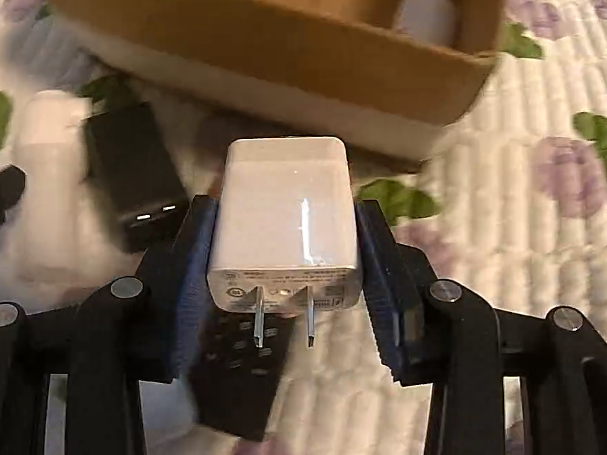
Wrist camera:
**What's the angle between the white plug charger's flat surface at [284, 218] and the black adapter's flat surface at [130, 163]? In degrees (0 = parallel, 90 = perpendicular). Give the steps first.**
Normal (right, down, forward): [-0.02, -0.63, -0.77]
Other normal: [0.15, -0.33, -0.93]
Result: 22°

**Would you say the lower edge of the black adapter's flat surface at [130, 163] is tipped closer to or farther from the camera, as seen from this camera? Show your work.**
Normal (right, down, forward): [0.15, -0.33, -0.93]
Result: closer

